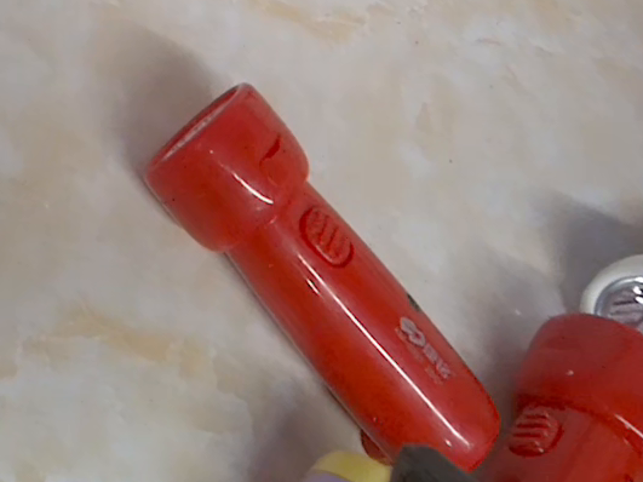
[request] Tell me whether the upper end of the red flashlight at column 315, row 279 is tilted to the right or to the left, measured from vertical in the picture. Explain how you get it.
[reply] Ends: upper column 190, row 122; lower column 469, row 471
Result: to the left
